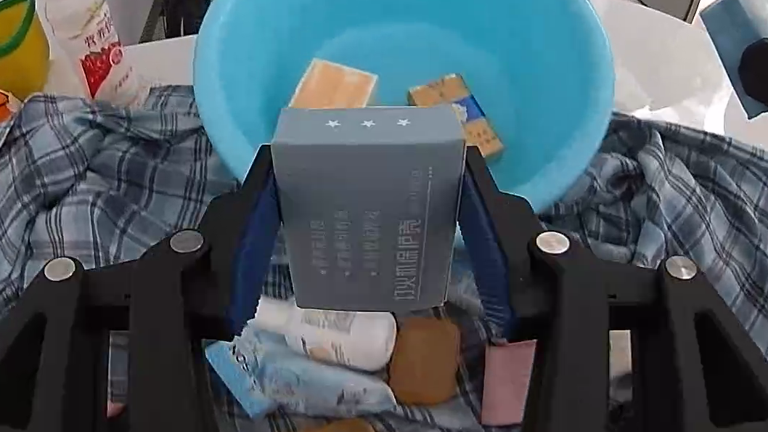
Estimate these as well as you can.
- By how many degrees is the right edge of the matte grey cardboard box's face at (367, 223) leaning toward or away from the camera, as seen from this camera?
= 2 degrees away from the camera
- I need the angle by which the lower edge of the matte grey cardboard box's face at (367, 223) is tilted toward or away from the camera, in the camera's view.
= 38 degrees away from the camera
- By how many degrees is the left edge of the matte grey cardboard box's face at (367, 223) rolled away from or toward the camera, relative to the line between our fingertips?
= 1 degree toward the camera
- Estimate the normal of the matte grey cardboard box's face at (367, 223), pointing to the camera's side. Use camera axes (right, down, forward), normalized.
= x=0.06, y=0.60, z=-0.80
